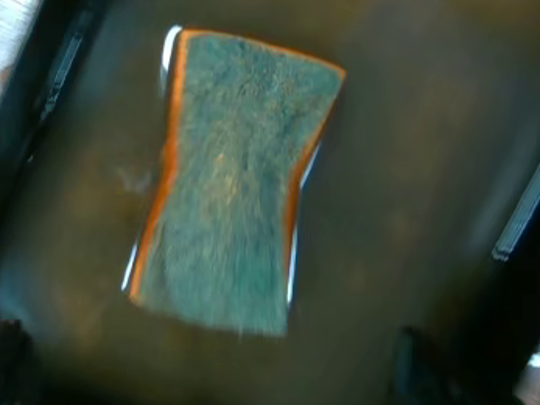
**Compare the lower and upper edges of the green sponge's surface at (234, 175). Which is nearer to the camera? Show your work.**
Normal (right, down, forward): x=0.04, y=0.25, z=-0.97
Result: upper

